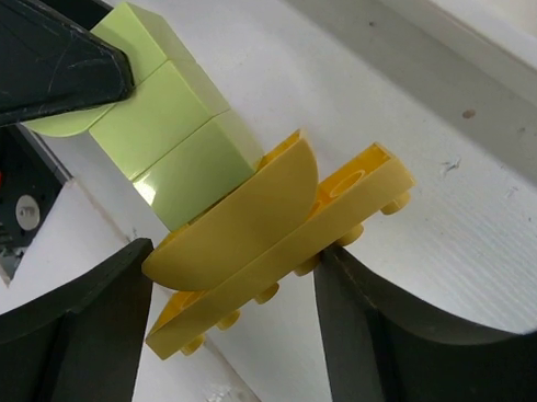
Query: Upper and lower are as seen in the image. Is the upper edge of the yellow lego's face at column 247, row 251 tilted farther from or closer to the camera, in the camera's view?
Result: Closer
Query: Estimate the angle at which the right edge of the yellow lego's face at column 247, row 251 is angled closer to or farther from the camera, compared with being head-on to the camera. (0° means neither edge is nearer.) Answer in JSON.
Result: {"direction": "closer", "degrees": 5}
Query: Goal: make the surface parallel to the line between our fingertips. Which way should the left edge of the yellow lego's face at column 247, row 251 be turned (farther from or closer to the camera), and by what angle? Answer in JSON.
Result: {"turn": "closer", "degrees": 4}
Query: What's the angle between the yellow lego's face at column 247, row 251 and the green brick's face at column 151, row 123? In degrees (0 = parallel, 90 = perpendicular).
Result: 6°
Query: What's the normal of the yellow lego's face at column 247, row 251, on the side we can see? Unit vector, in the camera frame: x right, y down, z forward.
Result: [-0.04, 0.26, -0.97]
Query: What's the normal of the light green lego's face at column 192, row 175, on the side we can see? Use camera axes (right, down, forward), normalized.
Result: [-0.12, 0.32, -0.94]
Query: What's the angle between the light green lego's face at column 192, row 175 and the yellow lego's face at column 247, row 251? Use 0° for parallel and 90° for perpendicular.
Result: 6°
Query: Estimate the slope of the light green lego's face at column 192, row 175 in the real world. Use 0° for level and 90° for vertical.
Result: 23°
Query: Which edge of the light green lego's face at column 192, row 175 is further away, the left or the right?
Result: Left
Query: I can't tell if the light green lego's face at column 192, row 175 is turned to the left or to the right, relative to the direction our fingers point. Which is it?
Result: Left
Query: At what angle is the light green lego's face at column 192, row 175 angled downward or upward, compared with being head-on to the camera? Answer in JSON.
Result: {"direction": "down", "degrees": 16}
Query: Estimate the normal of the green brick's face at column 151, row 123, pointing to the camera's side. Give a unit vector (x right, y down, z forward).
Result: [-0.10, 0.34, -0.94]
